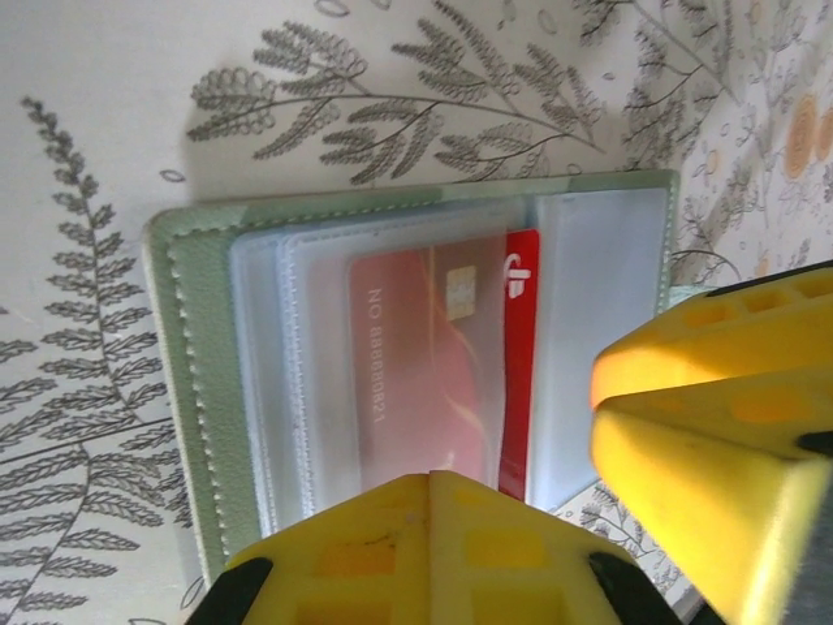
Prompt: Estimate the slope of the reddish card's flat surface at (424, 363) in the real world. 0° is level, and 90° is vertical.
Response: 2 degrees.

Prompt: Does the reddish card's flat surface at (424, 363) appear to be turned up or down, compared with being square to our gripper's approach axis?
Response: Up.

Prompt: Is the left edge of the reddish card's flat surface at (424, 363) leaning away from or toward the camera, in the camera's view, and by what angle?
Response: 42 degrees toward.

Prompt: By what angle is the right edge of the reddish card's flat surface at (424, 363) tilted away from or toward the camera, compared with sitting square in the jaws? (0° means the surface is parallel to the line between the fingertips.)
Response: 40 degrees away.

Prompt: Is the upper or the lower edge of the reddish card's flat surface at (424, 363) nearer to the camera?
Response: Upper.

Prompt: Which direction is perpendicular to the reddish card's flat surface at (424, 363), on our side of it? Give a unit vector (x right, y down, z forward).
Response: [0.63, 0.19, -0.75]

